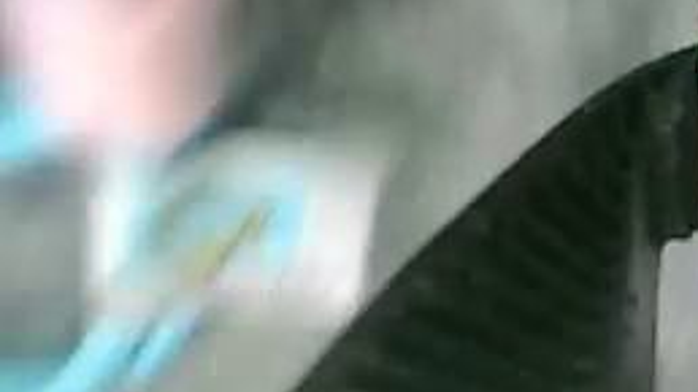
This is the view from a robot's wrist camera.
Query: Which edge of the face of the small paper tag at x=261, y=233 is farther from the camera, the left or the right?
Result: left
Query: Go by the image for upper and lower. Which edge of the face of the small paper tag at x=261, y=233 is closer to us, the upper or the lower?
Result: upper
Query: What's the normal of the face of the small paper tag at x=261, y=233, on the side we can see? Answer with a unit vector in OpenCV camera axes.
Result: (-0.31, 0.67, -0.67)
